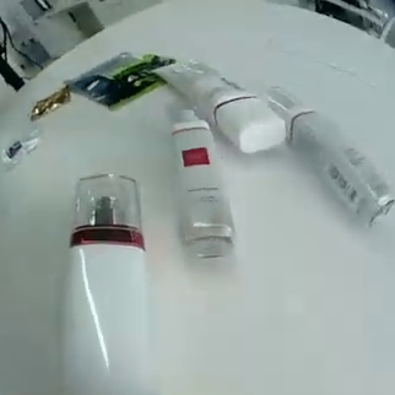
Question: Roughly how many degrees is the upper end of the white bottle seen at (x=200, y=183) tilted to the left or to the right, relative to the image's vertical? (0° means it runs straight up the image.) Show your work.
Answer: Ends: upper (x=184, y=111); lower (x=210, y=256)
Result: 10° left

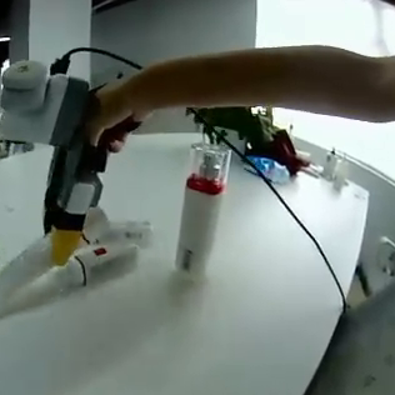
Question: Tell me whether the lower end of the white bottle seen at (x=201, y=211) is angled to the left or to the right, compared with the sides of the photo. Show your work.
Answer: Ends: lower (x=189, y=277); upper (x=210, y=145)
Result: left

